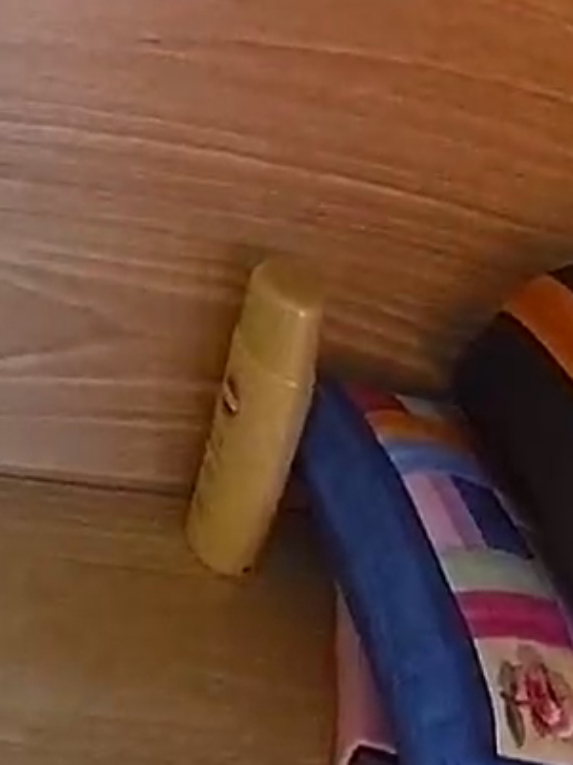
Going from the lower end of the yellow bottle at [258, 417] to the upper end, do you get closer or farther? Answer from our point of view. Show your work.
Ends: upper [293, 262]; lower [215, 570]
Axis, lower to upper (right, down, forward): x=0.26, y=-0.89, z=-0.38
Result: Closer.
